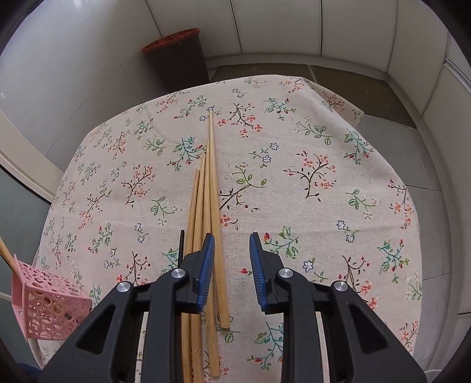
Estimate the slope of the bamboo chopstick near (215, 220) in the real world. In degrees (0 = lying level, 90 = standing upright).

0 deg

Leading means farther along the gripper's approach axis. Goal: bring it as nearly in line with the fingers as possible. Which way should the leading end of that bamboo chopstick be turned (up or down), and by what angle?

Turn it 48 deg down

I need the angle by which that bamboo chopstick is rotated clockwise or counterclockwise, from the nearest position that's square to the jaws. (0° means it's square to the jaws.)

8 deg counterclockwise

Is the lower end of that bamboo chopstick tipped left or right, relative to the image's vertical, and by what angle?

4 deg right

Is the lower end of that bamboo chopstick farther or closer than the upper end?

Closer

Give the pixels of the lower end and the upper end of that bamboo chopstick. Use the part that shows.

(225, 328) and (210, 110)

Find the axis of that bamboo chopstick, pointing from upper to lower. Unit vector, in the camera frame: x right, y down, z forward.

x=0.11, y=0.88, z=-0.47

